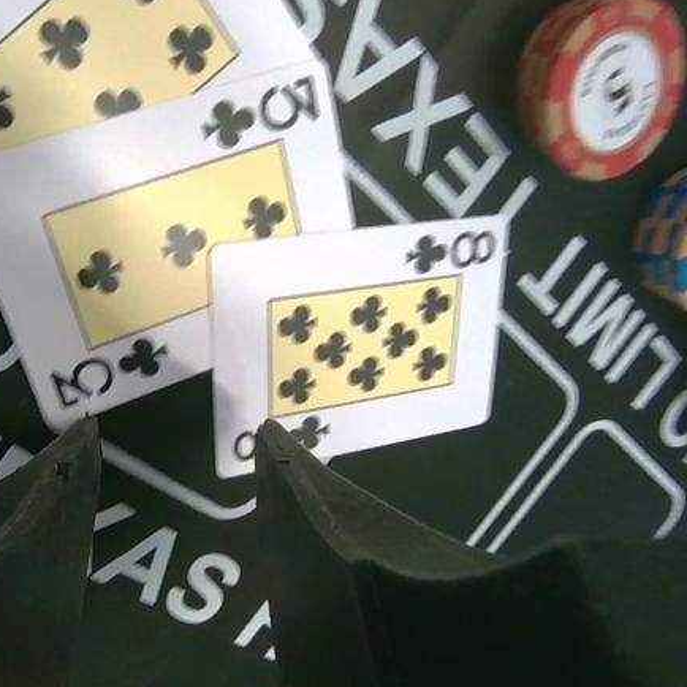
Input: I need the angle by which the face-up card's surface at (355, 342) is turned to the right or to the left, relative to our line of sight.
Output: To the right by 33°.
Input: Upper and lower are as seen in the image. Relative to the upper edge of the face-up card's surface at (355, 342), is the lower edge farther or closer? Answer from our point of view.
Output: Farther.
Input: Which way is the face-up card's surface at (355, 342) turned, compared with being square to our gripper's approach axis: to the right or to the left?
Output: To the right.
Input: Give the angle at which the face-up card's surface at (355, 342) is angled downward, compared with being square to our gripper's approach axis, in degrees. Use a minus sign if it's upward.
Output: -32
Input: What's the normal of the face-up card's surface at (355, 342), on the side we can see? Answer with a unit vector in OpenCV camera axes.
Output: (0.51, 0.27, -0.82)
